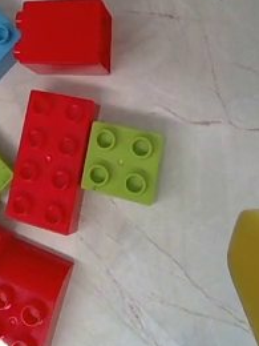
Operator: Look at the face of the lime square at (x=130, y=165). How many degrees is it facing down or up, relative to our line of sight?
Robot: Up by 1 degree.
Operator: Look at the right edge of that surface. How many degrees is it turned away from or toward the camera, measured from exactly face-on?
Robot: Toward the camera by 8 degrees.
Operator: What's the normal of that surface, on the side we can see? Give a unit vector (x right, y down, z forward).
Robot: [-0.13, -0.01, -0.99]
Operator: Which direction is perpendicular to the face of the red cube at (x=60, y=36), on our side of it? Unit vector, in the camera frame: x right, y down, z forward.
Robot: [-0.14, 0.00, -0.99]
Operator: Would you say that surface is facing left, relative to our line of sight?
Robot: Yes.
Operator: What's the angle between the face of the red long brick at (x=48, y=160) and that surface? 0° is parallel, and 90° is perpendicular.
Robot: 1 degree.
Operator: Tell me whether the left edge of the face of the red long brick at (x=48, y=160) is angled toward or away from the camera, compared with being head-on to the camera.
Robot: Away from the camera.
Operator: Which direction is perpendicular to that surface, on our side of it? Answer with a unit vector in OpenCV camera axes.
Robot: [-0.12, -0.01, -0.99]
